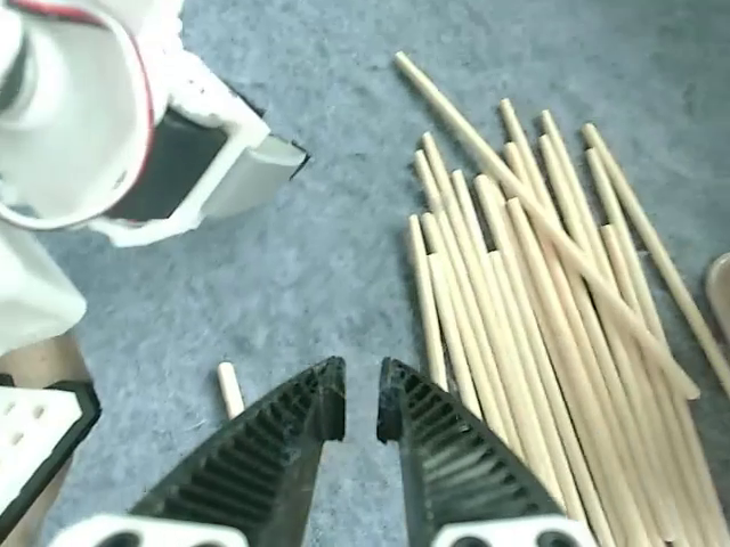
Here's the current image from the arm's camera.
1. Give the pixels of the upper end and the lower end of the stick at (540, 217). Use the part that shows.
(398, 53) and (696, 397)
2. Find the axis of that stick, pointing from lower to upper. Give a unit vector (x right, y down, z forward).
[-0.59, -0.78, 0.20]
